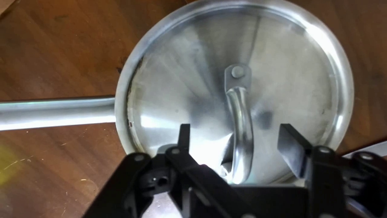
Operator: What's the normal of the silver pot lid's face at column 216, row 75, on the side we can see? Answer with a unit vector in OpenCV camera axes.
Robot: (-0.02, 0.38, -0.92)
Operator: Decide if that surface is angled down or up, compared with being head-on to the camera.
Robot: Down
